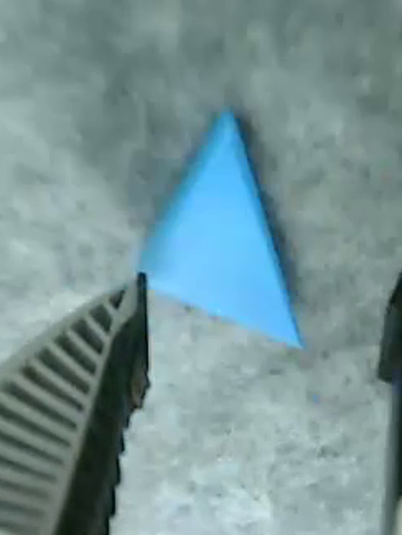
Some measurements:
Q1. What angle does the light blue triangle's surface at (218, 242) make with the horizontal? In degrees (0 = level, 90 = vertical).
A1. 3°.

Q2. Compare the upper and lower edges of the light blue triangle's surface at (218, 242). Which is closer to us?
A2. Upper.

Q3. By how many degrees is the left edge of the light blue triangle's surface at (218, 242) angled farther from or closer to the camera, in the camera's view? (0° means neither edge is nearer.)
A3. 0°.

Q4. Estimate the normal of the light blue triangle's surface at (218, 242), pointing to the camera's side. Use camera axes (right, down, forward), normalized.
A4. (-0.01, 0.53, -0.85)

